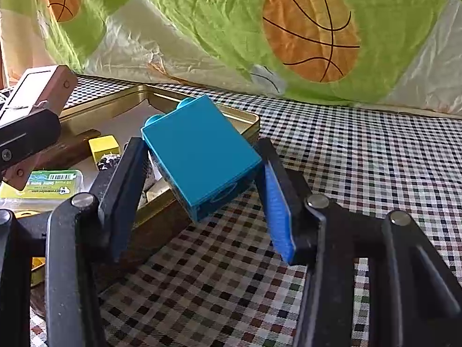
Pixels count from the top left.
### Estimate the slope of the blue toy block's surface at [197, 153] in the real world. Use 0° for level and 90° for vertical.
33°

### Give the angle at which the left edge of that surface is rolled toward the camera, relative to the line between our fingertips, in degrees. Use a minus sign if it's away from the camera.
-1

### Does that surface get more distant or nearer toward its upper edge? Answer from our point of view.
more distant

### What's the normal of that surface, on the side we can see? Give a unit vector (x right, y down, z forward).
x=0.08, y=-0.35, z=-0.93

